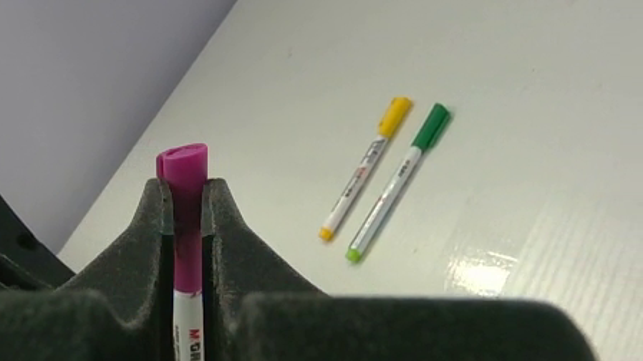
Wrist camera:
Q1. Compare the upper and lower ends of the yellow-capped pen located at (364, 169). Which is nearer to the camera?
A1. lower

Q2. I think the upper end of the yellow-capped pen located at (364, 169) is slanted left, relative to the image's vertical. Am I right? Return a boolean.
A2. false

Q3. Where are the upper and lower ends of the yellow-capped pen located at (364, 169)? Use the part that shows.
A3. (405, 97) and (323, 240)

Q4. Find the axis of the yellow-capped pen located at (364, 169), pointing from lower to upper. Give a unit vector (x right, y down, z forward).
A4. x=0.49, y=-0.83, z=0.28

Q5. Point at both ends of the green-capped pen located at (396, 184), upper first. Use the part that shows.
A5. (445, 107) and (349, 260)

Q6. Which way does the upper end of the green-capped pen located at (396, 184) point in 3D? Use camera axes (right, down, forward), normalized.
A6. x=0.53, y=-0.81, z=0.24

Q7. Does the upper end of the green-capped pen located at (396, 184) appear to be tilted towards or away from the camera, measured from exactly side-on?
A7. away

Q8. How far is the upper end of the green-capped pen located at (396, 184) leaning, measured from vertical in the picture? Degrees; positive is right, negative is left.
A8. 32

